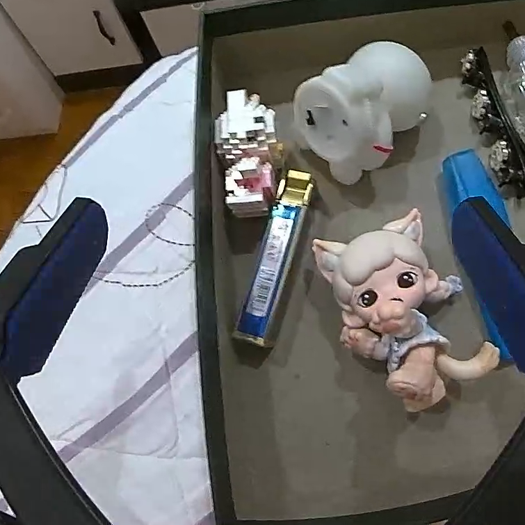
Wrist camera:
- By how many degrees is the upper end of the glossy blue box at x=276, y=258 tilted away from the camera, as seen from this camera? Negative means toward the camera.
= 9
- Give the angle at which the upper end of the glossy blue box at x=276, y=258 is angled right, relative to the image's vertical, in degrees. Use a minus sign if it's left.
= 16
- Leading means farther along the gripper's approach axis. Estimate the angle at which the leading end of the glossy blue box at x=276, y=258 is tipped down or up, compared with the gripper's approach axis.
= 42° up.
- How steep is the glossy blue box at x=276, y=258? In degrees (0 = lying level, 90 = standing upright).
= 1°.
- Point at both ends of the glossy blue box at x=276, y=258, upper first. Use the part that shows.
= x=300, y=170 and x=251, y=344
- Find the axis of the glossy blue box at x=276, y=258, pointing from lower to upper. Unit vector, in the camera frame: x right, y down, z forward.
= (0.27, -0.95, 0.14)
